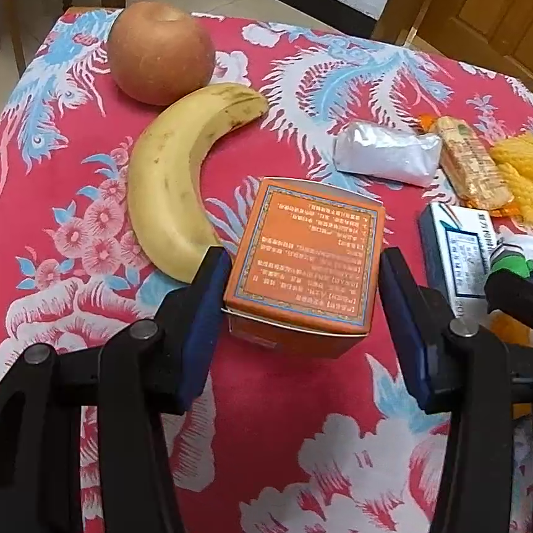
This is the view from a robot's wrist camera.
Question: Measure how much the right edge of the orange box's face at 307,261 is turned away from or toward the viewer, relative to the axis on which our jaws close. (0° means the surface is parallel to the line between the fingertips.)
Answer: away from the viewer by 9 deg

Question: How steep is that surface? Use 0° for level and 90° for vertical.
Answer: 8 deg

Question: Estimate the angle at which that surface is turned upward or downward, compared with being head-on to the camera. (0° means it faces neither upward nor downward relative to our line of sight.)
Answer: upward by 21 deg

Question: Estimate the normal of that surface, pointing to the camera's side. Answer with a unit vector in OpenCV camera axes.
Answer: (0.07, -0.34, -0.94)

